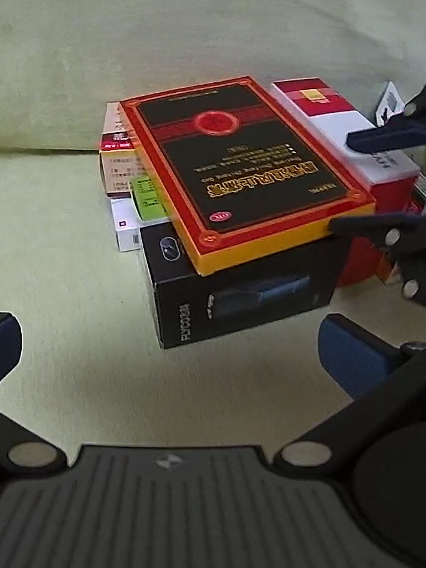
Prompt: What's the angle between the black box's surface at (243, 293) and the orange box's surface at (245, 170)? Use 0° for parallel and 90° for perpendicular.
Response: 89 degrees.

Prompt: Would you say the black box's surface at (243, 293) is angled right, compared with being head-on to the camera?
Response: Yes.

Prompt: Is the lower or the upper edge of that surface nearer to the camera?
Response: Upper.

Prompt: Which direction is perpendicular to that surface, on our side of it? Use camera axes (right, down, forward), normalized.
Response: x=0.31, y=0.76, z=-0.57

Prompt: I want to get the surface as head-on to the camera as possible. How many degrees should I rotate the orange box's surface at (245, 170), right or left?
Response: Turn it 3 degrees left.

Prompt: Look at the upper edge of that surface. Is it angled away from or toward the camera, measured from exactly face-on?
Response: Away.

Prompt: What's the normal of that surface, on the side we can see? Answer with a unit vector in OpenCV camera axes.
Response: x=0.00, y=-0.61, z=-0.79

